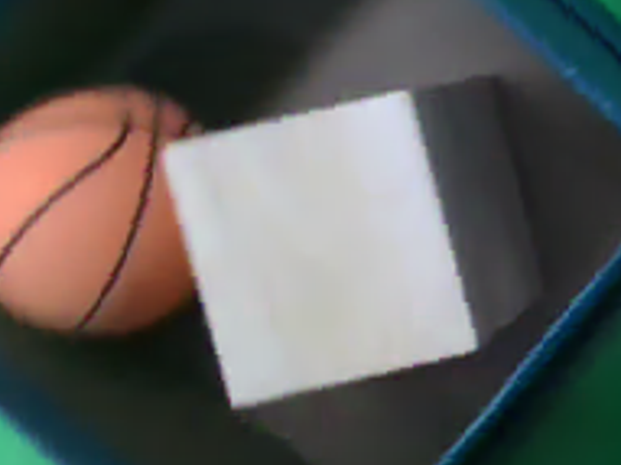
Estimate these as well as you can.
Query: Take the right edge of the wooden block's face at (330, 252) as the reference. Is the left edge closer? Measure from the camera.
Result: no
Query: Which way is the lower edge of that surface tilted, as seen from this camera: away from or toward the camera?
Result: away
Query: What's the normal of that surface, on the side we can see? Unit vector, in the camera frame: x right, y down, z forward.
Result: (-0.37, 0.17, -0.91)
